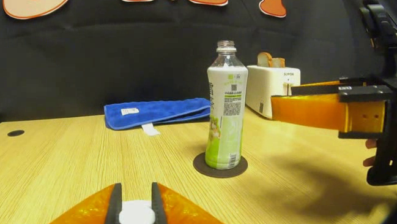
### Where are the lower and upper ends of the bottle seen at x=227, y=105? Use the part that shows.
x=221, y=169 and x=225, y=40

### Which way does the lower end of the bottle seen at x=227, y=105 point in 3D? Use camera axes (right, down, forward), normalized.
x=0.00, y=0.96, z=0.29

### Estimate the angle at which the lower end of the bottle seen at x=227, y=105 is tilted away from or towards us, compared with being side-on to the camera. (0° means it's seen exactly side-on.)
Away from us by 16°

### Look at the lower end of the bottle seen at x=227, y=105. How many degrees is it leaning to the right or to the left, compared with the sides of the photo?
To the left by 2°

